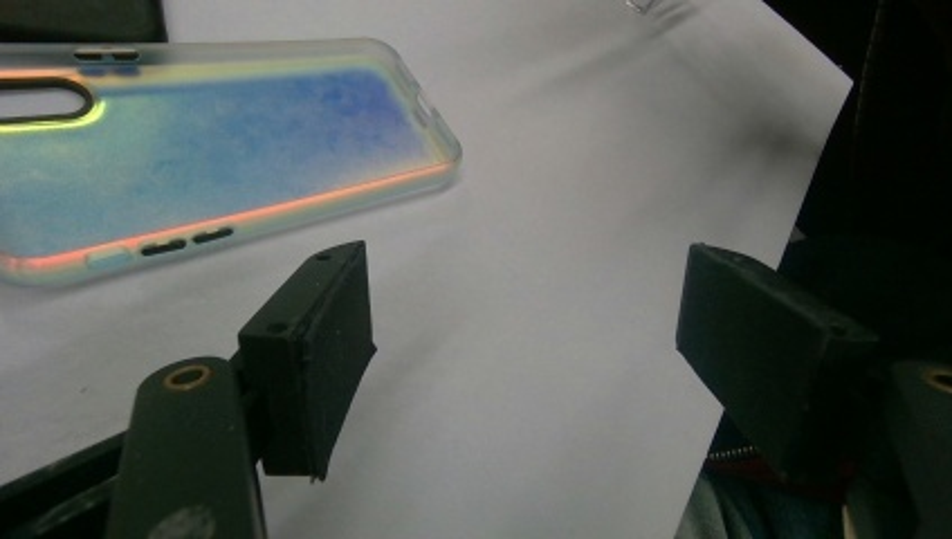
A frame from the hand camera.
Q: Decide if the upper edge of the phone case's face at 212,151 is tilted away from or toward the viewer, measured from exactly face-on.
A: away
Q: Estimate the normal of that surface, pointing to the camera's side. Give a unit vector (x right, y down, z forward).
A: [0.41, -0.47, -0.78]
